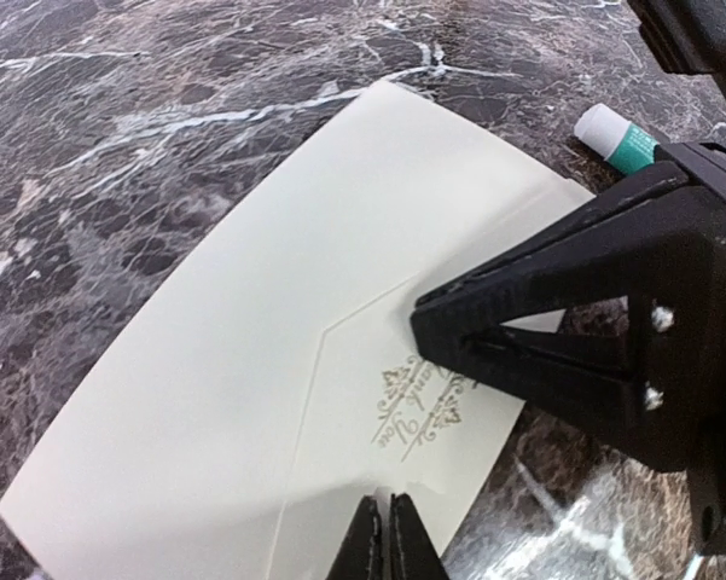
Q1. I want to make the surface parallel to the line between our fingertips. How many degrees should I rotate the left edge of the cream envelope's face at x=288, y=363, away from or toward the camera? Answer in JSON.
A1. {"turn": "away", "degrees": 8}

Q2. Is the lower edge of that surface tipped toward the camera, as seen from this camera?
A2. Yes

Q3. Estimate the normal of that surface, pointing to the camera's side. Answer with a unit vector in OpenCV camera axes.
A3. [0.08, -0.45, -0.89]

